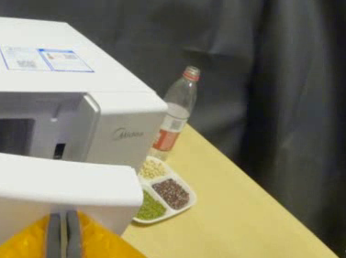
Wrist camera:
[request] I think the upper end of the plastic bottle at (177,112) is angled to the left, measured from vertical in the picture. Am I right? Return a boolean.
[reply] false
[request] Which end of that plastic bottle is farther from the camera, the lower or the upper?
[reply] the lower end
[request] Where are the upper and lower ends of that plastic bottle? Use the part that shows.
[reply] (191,66) and (159,157)
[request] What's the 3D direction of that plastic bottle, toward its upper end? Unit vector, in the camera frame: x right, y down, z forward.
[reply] [0.29, -0.89, -0.34]
